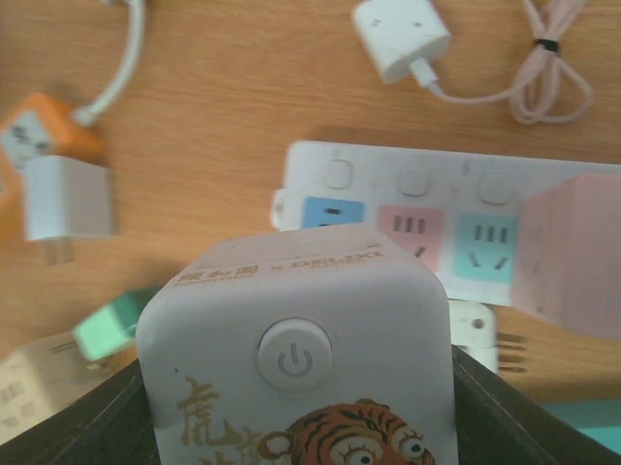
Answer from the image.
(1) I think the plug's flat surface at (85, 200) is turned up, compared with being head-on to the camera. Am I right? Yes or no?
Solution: yes
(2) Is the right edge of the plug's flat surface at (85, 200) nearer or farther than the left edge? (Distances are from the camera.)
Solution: farther
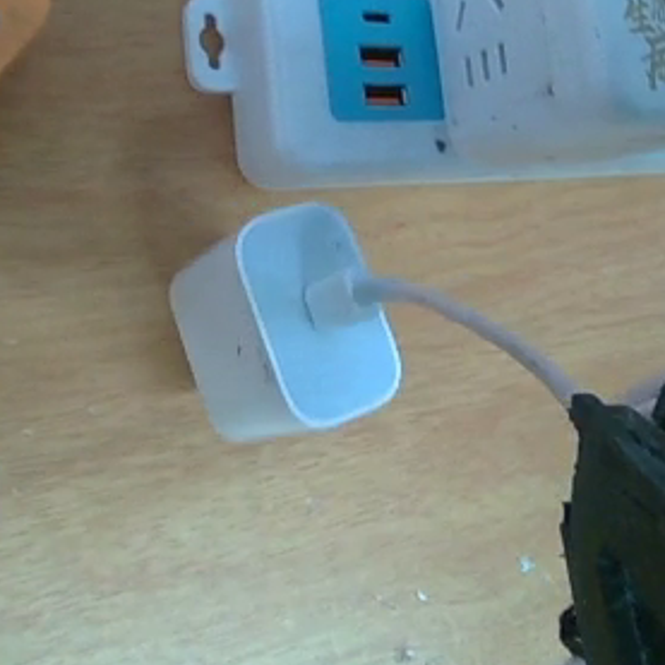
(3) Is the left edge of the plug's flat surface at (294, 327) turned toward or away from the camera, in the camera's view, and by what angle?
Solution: 24 degrees toward the camera
